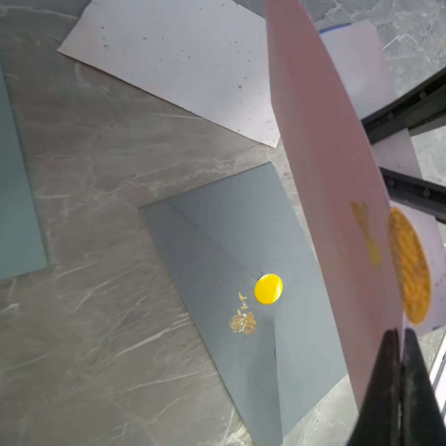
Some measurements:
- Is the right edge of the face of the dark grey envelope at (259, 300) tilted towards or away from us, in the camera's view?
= Away from us
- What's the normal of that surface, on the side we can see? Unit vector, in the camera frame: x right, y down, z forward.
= [0.11, -0.09, -0.99]
